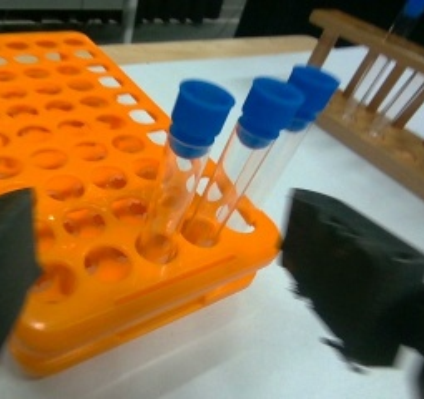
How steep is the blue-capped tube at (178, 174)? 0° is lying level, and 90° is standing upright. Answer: 87 degrees
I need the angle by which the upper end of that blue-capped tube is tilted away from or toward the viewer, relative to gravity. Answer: Toward by 2 degrees
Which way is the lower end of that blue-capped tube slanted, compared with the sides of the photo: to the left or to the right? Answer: Left
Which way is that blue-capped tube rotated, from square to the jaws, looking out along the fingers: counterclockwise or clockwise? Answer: CW
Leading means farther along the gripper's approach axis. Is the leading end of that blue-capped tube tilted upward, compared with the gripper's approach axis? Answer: No
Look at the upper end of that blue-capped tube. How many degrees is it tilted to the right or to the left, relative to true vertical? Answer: Right by 1 degree
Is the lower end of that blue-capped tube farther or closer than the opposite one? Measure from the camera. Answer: Farther
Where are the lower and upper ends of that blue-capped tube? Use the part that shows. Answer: (148, 260) and (210, 83)
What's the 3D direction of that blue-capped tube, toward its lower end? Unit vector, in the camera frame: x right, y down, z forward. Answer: x=-0.31, y=0.68, z=0.67
